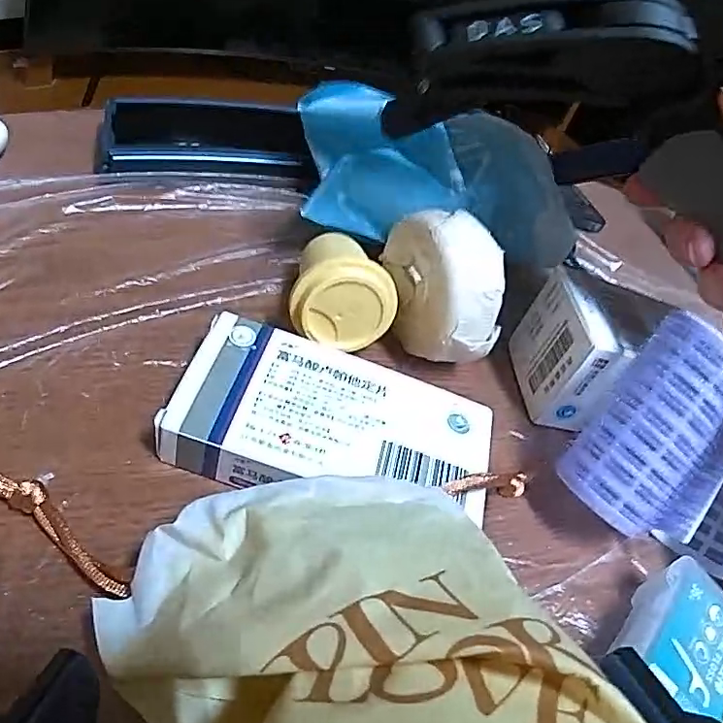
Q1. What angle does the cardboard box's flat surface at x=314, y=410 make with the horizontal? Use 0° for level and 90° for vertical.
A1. 3°.

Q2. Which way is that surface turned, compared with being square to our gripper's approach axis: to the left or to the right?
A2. Right.

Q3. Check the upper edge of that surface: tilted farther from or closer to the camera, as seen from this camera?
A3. Farther.

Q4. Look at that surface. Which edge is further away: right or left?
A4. Right.

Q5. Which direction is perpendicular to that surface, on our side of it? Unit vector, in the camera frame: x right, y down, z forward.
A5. (0.28, -0.64, -0.72)

